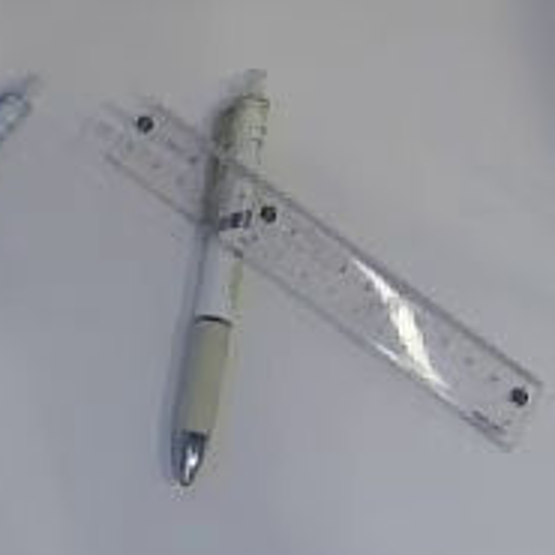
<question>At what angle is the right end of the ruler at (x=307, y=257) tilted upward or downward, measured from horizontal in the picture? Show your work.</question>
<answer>Ends: right (x=531, y=425); left (x=107, y=108)
Result: Down by 37°.</answer>
